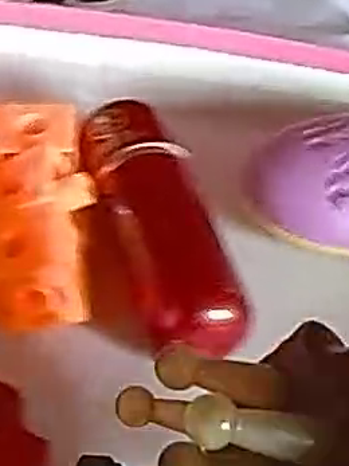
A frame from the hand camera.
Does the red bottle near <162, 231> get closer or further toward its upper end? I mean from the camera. Further
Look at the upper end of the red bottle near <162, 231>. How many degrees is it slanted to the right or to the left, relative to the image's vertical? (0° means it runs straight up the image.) Left by 20 degrees
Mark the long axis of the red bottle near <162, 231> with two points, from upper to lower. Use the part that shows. <115, 100> and <211, 361>
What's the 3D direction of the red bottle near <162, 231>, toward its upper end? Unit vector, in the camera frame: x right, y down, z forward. [-0.30, -0.79, 0.53]
